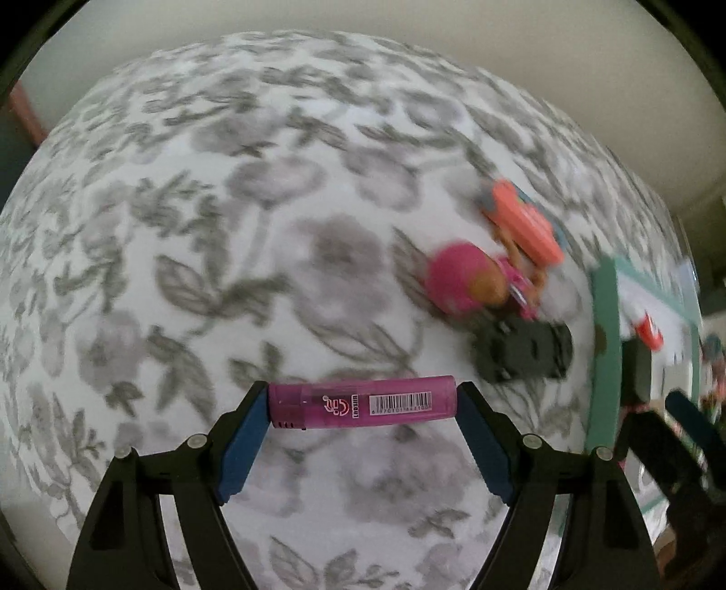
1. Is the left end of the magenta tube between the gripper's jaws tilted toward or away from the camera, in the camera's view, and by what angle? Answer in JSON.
{"direction": "toward", "degrees": 1}
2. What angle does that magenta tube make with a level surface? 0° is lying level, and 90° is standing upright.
5 deg
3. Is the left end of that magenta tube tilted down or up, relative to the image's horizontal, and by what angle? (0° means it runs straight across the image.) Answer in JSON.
{"direction": "down", "degrees": 5}
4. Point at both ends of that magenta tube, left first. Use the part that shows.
(268, 409) and (456, 394)
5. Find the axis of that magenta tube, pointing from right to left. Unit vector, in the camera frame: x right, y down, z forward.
[-1.00, 0.07, -0.05]
